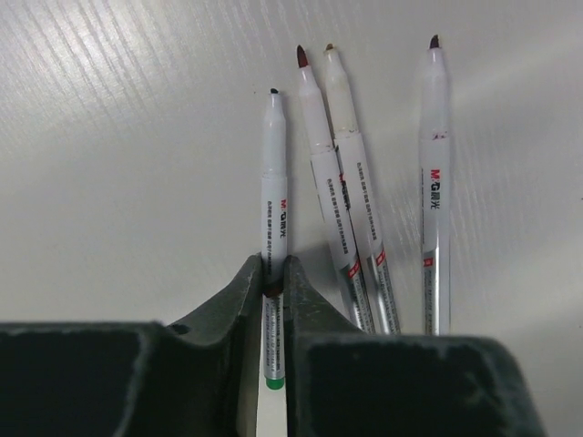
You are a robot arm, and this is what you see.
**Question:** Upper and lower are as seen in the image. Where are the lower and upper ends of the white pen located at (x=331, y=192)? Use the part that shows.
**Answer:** (x=361, y=334) and (x=300, y=45)

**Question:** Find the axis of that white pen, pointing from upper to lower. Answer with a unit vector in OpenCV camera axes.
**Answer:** [0.23, 0.93, 0.29]

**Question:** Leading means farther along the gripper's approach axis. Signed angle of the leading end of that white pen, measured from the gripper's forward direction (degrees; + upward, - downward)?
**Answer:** 58

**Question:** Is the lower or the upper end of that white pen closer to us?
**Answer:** Upper.

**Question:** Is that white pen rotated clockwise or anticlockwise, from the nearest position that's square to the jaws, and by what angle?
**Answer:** 15° anticlockwise.

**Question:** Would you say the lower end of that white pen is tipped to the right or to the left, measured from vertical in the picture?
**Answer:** Right.

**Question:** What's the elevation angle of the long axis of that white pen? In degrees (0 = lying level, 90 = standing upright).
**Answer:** 2°.

